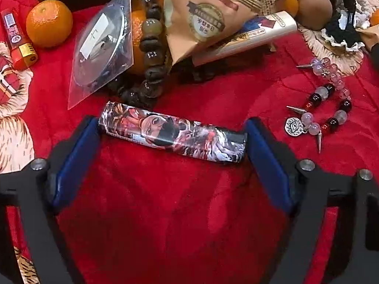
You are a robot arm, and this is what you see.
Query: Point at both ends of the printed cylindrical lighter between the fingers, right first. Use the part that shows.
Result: (246, 150) and (100, 115)
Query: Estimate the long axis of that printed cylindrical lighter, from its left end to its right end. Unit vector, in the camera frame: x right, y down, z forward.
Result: x=0.97, y=0.23, z=0.00
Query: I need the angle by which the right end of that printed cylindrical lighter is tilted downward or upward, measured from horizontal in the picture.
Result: 13 deg downward
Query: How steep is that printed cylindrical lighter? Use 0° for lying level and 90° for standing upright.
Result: 0 deg
